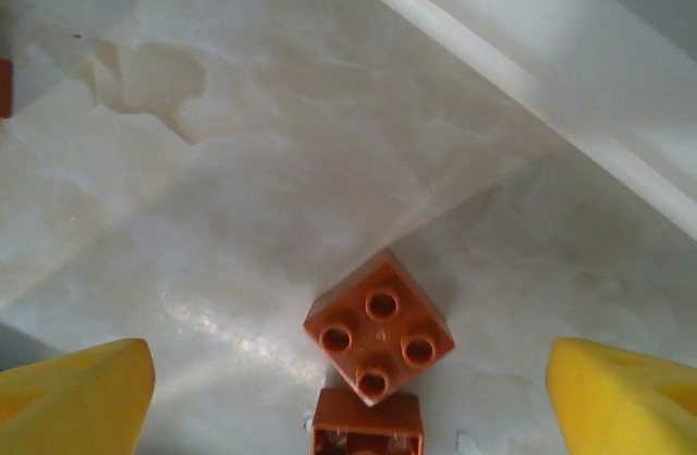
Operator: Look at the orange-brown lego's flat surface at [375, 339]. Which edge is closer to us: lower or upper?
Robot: upper
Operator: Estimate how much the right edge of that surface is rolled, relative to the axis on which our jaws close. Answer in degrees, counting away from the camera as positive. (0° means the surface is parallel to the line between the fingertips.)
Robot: -4
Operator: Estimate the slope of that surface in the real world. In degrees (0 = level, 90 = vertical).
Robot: 1 degree
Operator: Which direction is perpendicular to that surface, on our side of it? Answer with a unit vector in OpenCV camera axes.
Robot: (-0.07, 0.16, -0.98)
